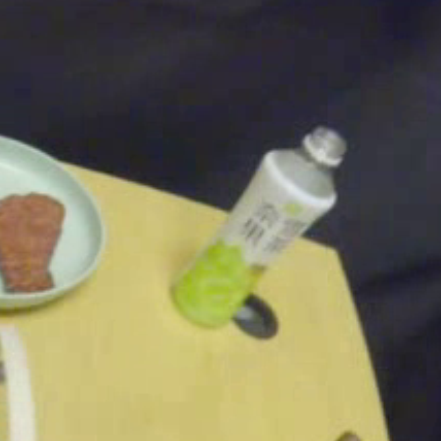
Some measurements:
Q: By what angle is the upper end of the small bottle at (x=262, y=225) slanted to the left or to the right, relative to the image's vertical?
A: Right by 39 degrees
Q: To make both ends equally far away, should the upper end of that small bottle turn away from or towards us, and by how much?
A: Turn it away from us by 29 degrees
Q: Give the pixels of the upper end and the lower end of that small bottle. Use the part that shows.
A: (x=334, y=132) and (x=185, y=318)
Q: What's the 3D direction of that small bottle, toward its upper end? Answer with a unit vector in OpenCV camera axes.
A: (0.48, -0.72, -0.50)
